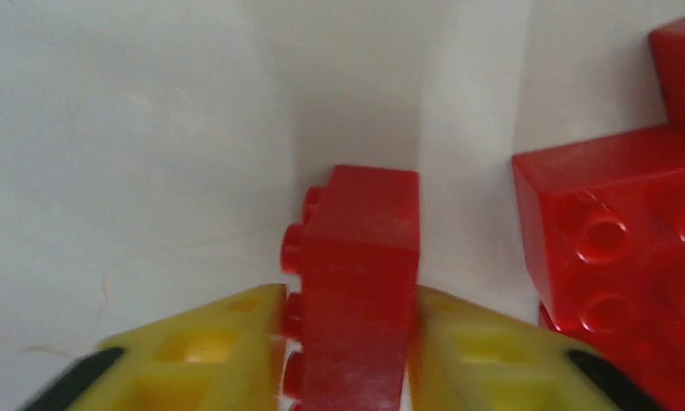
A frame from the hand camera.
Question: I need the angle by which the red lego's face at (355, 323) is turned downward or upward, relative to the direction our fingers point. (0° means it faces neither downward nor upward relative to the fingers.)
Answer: upward by 4°

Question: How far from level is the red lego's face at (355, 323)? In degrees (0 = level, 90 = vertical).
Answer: 3°

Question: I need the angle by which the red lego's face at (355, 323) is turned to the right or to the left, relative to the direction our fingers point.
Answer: to the left by 8°

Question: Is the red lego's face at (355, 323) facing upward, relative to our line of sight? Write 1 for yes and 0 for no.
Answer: 0

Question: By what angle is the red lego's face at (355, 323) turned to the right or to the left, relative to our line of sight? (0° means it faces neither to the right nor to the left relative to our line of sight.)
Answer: to the left by 9°

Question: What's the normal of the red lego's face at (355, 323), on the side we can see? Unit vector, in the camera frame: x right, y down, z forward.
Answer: x=-0.14, y=0.49, z=-0.86

